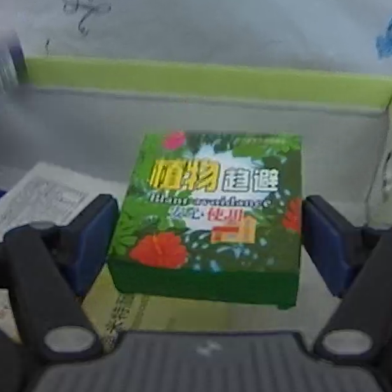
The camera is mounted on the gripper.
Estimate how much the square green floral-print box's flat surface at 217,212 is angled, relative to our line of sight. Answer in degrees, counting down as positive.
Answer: -37
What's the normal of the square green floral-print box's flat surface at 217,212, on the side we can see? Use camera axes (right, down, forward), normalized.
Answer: [-0.11, -0.62, -0.77]
